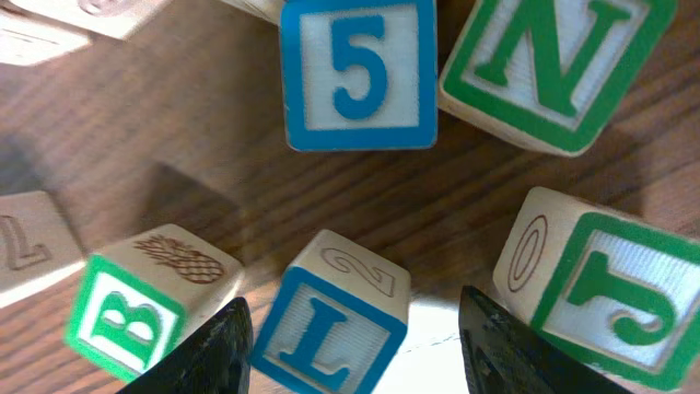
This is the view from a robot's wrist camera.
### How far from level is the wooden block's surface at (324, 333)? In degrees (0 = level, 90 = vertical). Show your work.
Normal (right, down, forward): [-0.17, 0.19, -0.97]
Up: [-0.17, 0.17, -0.97]
Result: 1°

